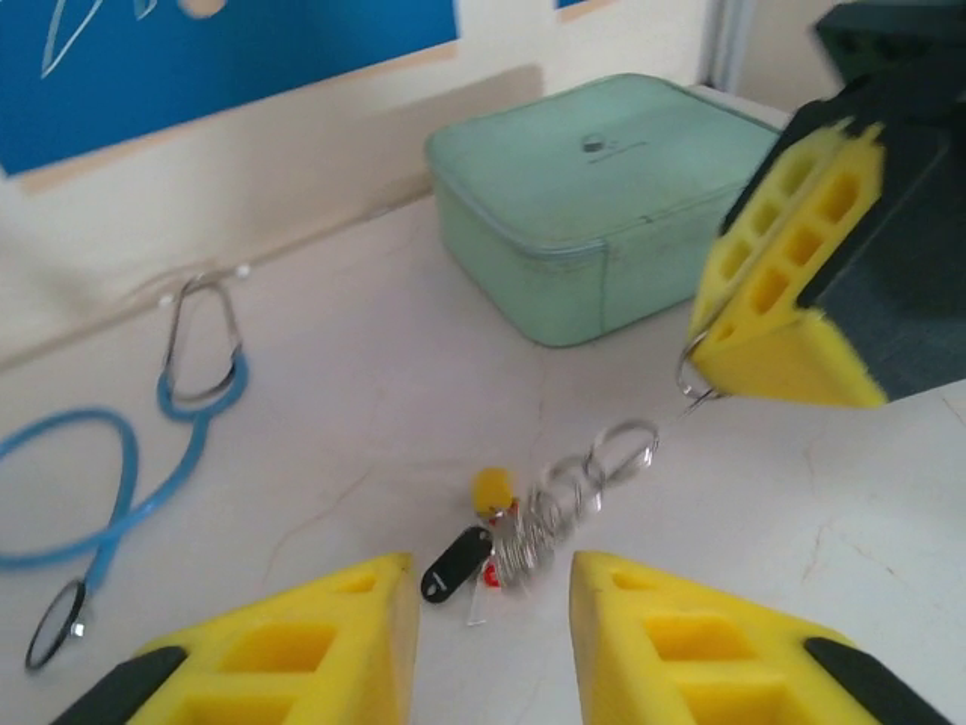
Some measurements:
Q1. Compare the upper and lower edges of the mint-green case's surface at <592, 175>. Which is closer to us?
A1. Lower

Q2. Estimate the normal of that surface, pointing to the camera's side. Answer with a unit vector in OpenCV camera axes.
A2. x=-0.10, y=-0.70, z=-0.71

